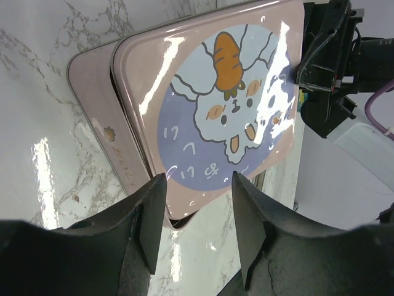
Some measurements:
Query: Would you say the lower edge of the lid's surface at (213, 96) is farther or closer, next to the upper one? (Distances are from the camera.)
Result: Farther.
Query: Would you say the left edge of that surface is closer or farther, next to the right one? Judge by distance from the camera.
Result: Closer.
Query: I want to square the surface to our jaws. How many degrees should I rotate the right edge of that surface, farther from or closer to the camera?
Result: Turn it 34 deg closer to the camera.
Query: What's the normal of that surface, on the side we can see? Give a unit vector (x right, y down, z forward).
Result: (0.56, 0.43, -0.71)
